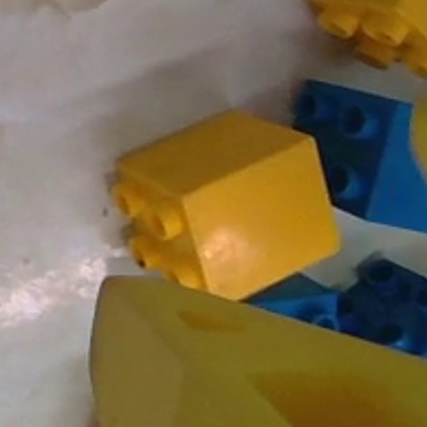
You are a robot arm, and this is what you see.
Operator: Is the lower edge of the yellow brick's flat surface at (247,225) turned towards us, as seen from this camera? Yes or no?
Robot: no
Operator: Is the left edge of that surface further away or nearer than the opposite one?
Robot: nearer
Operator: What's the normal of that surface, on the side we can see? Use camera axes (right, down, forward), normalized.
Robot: (0.55, 0.25, -0.80)
